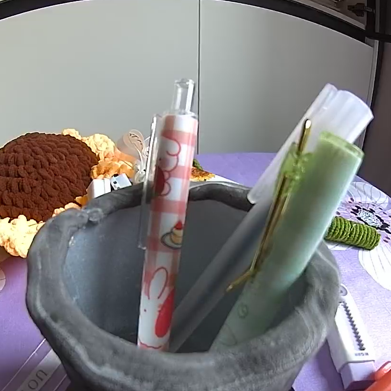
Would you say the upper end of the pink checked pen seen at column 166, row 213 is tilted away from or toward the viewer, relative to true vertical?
Away from the viewer.
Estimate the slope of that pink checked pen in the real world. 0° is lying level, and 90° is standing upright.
64 degrees.
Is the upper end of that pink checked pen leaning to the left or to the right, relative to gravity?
To the right.
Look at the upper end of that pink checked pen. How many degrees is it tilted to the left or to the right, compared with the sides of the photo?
6 degrees to the right.
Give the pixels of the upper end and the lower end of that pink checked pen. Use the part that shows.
column 182, row 79 and column 153, row 349
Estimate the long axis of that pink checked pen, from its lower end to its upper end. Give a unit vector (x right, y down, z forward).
(0.12, -0.99, 0.01)
